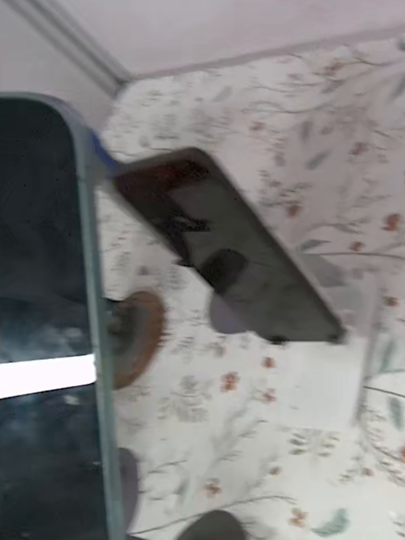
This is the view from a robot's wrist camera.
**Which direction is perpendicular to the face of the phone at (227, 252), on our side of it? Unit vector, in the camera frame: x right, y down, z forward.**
x=-0.41, y=0.79, z=-0.46

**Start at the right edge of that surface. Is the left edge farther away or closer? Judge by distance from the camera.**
farther away

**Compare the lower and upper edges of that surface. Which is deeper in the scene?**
the lower edge

